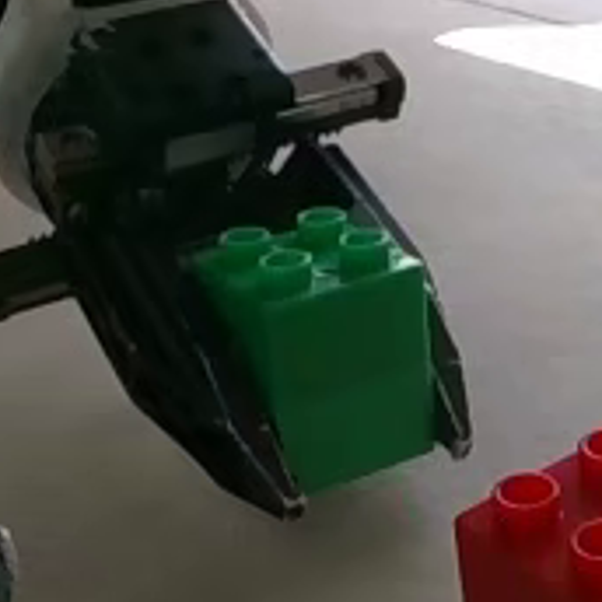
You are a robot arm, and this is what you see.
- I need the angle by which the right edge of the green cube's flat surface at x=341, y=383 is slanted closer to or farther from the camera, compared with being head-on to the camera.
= Farther from the camera by 22 degrees
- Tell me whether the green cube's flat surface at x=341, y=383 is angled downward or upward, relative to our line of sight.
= Downward
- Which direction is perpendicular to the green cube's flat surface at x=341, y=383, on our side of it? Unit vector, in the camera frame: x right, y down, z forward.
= [0.32, 0.31, -0.89]
